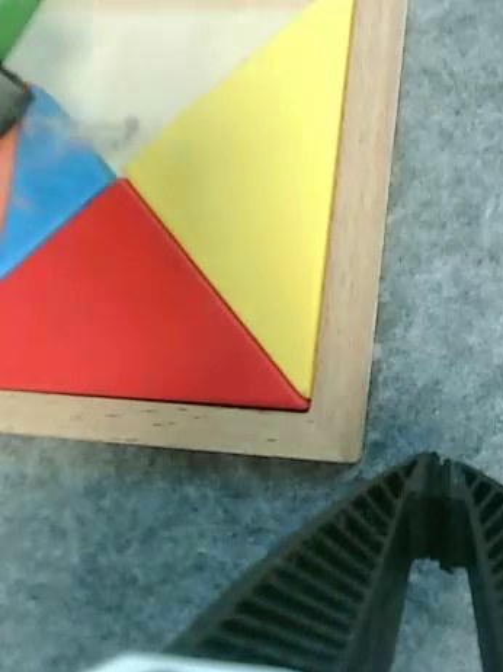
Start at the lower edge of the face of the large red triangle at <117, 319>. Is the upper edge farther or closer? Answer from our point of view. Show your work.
Normal (right, down, forward): [-0.42, -0.16, -0.89]
Result: farther
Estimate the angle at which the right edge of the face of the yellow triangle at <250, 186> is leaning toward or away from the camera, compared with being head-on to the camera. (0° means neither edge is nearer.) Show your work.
Normal (right, down, forward): [-0.39, -0.17, -0.90]
Result: toward by 24°
